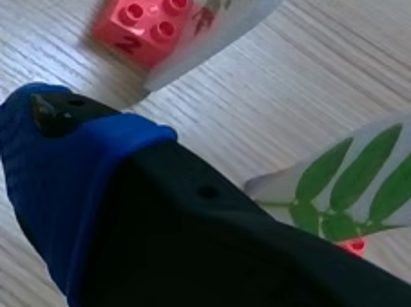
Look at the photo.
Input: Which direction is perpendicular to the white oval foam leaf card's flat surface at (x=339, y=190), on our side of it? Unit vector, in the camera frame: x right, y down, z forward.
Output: (-0.77, -0.46, -0.45)
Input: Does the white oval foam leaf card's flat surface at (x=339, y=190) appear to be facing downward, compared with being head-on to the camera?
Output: No.
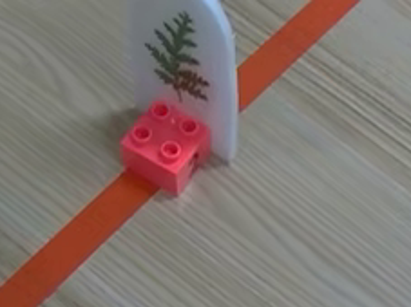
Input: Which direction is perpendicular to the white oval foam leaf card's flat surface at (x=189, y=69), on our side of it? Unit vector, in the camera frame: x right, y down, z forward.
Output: (-0.47, 0.72, -0.51)
